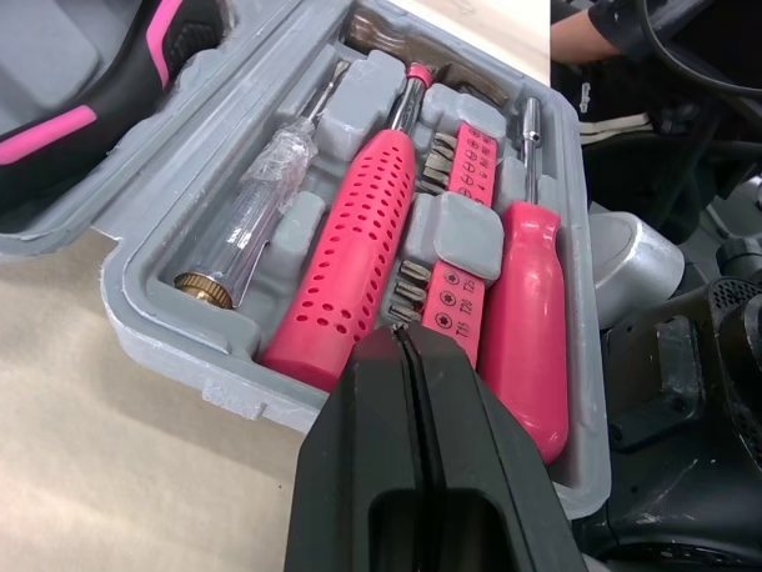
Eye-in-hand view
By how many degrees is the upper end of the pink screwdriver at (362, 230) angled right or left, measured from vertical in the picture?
right by 20 degrees
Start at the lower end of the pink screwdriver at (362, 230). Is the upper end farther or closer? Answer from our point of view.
farther
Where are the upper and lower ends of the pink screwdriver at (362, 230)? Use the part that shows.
(422, 66) and (307, 383)
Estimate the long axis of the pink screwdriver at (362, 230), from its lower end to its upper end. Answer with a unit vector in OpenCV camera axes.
[0.21, -0.72, 0.67]
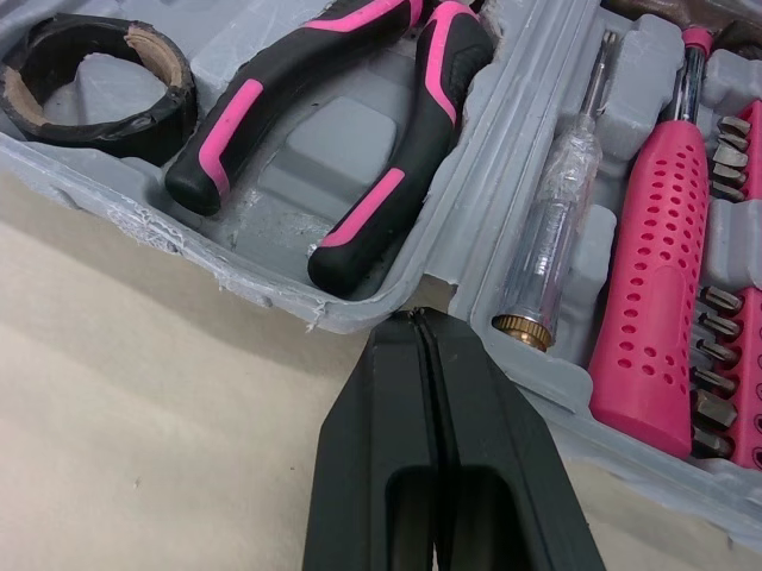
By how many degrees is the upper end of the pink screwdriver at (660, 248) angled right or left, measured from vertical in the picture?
right by 9 degrees
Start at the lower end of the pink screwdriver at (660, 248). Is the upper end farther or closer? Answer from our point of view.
farther
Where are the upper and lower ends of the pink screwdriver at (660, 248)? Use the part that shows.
(692, 28) and (630, 444)
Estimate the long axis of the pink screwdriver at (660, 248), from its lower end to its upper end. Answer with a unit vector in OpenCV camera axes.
[0.38, -0.83, 0.42]
